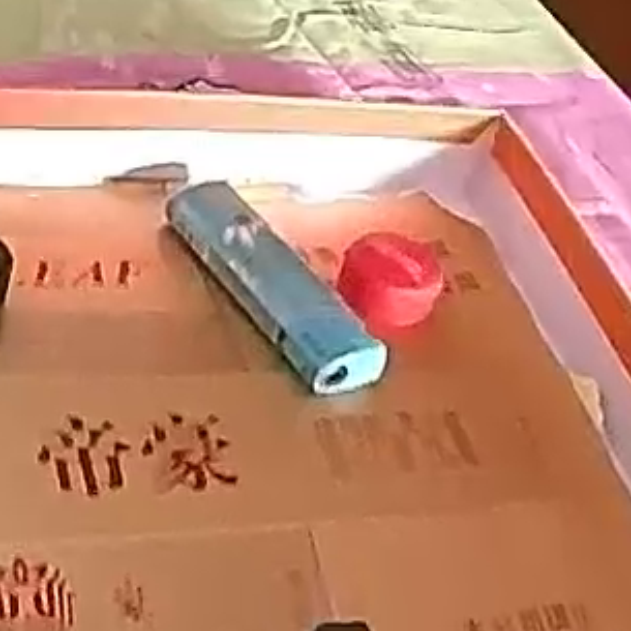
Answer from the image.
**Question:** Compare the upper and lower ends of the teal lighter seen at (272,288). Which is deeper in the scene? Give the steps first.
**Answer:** Ends: lower (362,396); upper (180,181)
Axis, upper to lower (right, down, forward): x=0.55, y=0.63, z=-0.55
Result: Upper.

